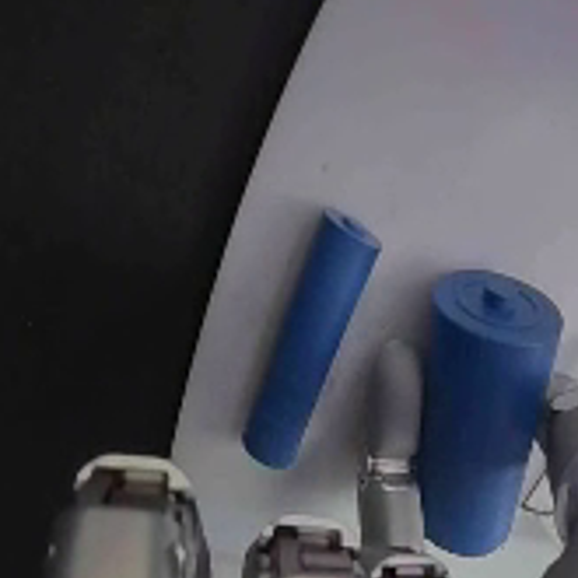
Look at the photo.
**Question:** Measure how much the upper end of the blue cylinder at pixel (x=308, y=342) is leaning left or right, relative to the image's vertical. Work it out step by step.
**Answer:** Ends: upper (x=357, y=222); lower (x=264, y=464)
Result: right by 21°

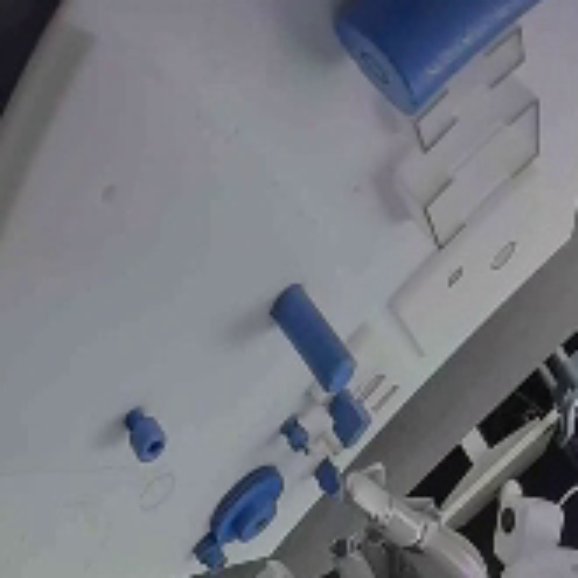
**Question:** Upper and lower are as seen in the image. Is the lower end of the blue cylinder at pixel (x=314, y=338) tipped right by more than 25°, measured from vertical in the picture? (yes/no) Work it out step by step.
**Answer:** Ends: lower (x=345, y=383); upper (x=282, y=295)
Result: yes

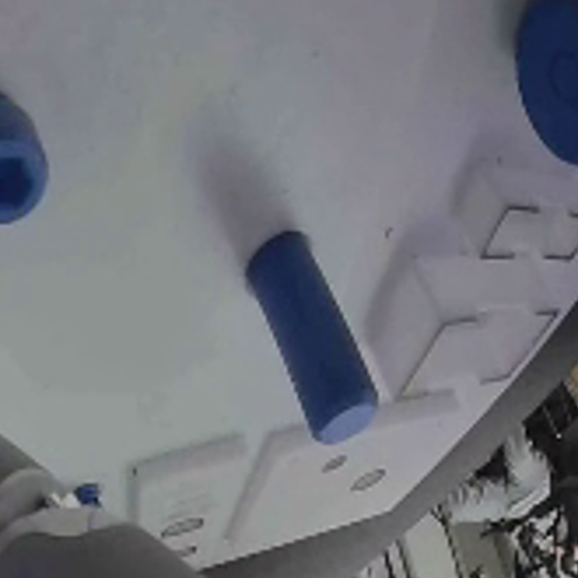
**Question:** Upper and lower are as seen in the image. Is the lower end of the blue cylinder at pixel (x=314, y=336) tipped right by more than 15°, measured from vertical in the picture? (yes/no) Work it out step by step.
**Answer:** Ends: lower (x=354, y=435); upper (x=268, y=242)
Result: yes

